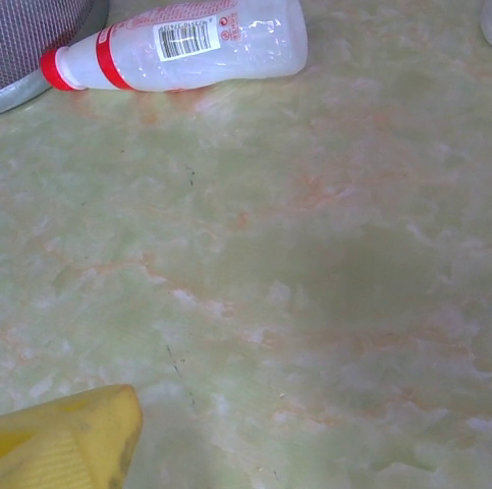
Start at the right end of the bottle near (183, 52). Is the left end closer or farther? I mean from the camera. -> farther
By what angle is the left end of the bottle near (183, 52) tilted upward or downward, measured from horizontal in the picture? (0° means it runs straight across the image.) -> 5° down
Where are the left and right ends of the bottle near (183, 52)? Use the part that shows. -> (38, 64) and (307, 41)
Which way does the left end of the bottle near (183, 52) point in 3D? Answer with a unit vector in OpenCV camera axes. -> [-0.94, 0.01, 0.34]
